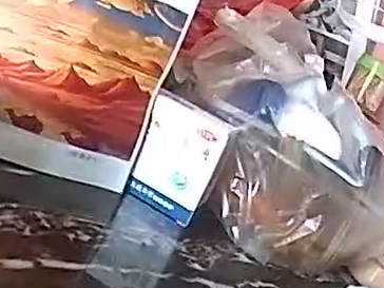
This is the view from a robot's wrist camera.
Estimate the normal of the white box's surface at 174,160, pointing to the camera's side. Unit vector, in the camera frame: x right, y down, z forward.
x=-0.24, y=0.10, z=-0.97

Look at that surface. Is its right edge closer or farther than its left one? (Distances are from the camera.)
closer

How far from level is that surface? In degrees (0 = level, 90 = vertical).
89 degrees

